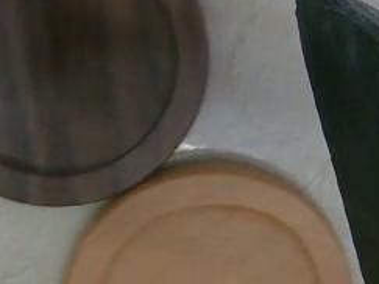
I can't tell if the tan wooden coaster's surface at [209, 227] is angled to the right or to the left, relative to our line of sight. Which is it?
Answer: right
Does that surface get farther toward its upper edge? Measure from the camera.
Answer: no
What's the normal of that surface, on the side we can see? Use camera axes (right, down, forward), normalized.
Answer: [0.14, 0.44, -0.89]
